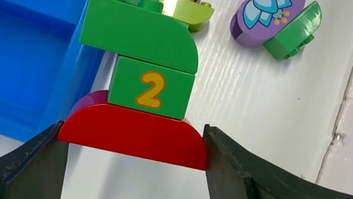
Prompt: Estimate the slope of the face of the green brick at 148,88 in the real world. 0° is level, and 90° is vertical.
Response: 17°.

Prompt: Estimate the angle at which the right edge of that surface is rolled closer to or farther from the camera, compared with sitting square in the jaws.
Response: 6° farther.

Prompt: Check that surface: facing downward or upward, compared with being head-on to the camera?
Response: Down.

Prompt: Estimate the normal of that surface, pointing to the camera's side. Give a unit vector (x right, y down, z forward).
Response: x=0.18, y=0.20, z=-0.96

